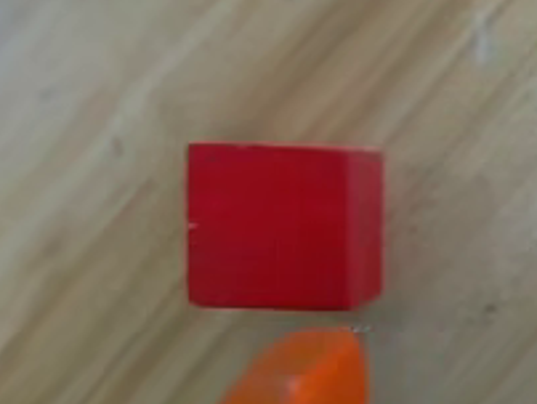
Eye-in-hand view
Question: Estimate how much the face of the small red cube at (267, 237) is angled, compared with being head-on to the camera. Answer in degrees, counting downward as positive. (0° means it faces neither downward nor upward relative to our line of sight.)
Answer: 4

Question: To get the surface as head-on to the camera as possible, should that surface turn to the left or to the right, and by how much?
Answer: Turn it right by 18°.

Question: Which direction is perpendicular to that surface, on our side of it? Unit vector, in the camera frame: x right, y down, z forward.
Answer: (-0.31, 0.04, -0.95)

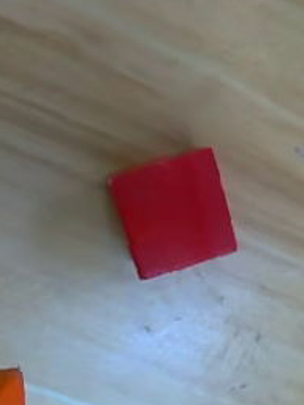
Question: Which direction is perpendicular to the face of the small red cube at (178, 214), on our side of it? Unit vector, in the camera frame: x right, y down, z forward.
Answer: (0.07, 0.05, -1.00)

